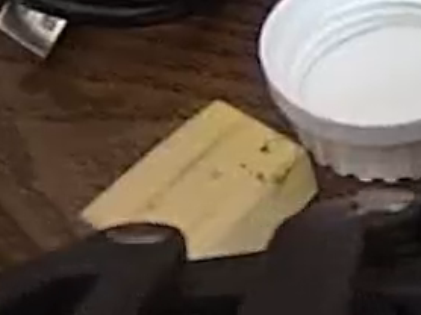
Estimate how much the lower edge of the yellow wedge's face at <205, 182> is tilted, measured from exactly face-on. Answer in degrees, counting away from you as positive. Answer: -43
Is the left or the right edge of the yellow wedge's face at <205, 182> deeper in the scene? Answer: the left edge
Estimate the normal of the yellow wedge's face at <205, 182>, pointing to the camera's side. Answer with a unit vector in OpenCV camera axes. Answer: [-0.24, -0.67, -0.70]
